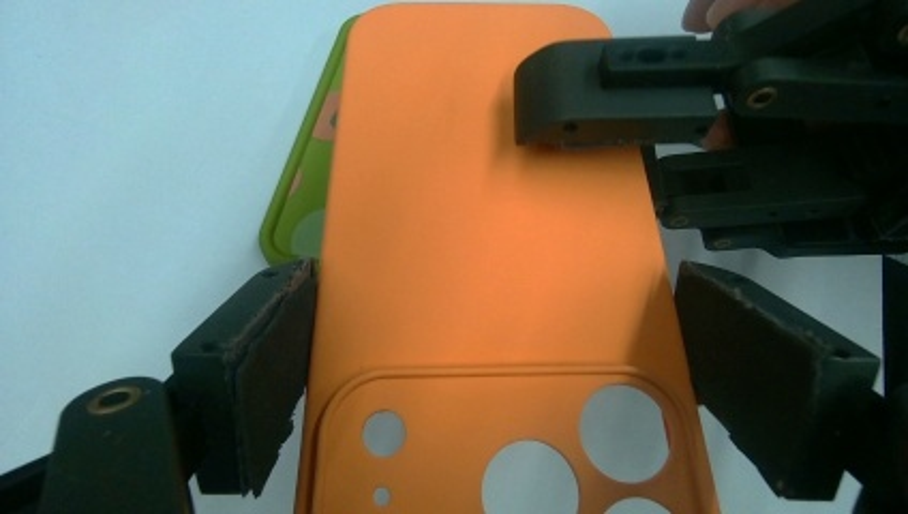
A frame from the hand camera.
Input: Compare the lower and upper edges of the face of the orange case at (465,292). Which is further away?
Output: The upper edge
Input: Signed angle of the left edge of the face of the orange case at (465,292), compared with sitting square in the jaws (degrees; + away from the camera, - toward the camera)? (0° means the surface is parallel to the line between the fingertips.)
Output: -1
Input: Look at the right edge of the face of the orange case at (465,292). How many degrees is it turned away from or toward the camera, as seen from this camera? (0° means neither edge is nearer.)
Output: Away from the camera by 3 degrees
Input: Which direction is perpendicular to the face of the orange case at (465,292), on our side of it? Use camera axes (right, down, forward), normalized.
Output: [0.02, -0.42, -0.91]
